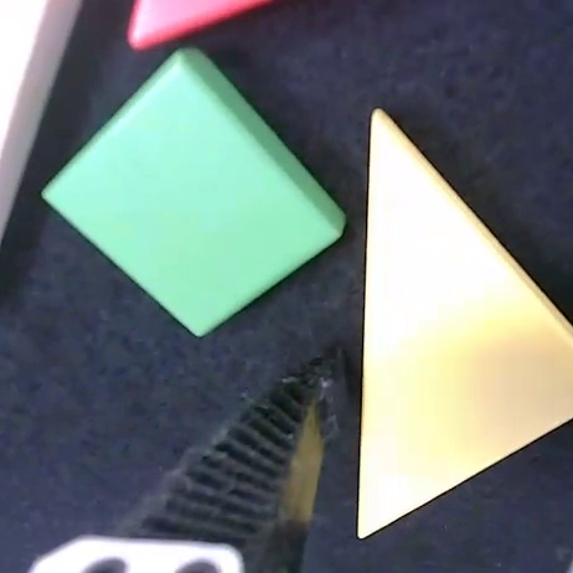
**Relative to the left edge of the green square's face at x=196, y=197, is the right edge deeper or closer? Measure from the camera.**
closer

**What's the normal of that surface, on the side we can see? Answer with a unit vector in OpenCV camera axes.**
(-0.20, 0.48, -0.85)

